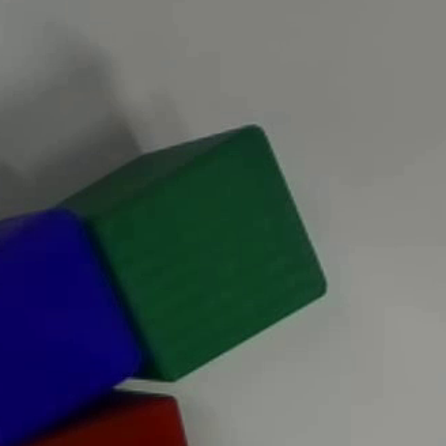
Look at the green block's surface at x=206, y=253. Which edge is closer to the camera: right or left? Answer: The left edge.
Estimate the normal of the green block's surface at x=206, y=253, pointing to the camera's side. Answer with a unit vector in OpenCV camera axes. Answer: (0.59, -0.06, -0.81)
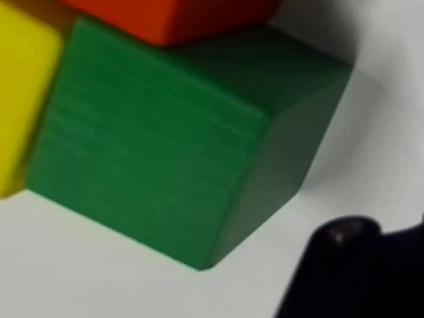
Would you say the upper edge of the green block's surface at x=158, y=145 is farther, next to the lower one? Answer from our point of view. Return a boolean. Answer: False
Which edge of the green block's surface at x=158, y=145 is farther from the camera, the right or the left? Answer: The left edge.
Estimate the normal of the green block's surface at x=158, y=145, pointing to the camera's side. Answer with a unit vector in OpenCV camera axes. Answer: (-0.52, 0.36, -0.77)
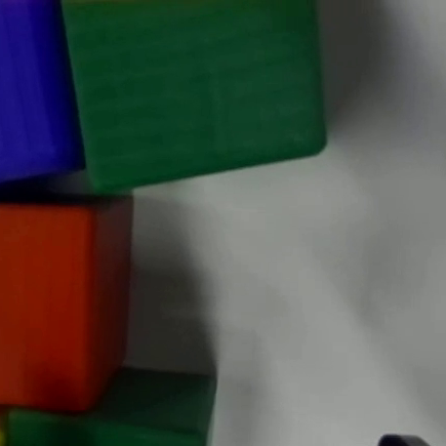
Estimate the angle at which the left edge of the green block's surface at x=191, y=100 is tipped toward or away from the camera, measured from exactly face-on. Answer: 5° away from the camera.
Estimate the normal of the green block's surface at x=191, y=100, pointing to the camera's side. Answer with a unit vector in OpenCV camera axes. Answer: (-0.04, 0.10, -0.99)
